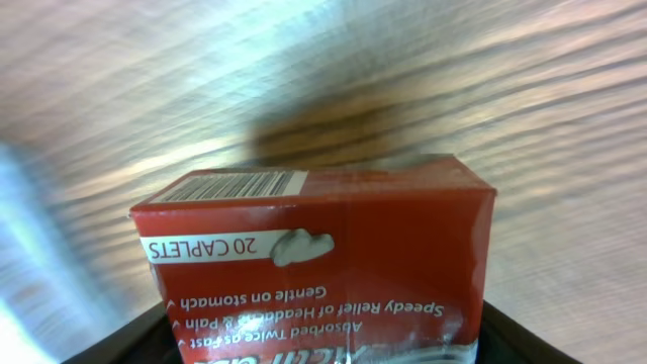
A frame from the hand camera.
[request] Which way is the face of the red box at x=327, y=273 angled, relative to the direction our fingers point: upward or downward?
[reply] Upward
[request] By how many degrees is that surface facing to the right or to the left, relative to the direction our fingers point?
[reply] 0 degrees
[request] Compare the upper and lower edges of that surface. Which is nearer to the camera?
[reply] The upper edge
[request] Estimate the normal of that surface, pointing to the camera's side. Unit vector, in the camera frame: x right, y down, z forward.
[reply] x=0.00, y=0.27, z=-0.96
